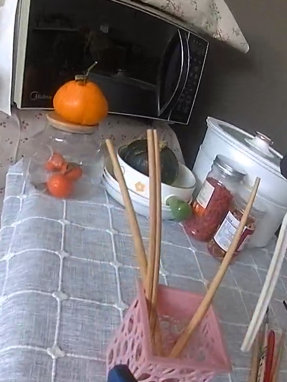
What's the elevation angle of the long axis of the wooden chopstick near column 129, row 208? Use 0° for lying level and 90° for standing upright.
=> 49°
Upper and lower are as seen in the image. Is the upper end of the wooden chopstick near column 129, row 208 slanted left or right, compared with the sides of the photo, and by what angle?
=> 15° left
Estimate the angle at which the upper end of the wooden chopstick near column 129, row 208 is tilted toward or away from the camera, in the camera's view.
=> 6° toward
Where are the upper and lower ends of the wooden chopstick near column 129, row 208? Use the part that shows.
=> column 107, row 139 and column 146, row 279
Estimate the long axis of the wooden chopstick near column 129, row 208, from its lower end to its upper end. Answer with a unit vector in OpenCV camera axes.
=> x=-0.25, y=-0.97, z=-0.05
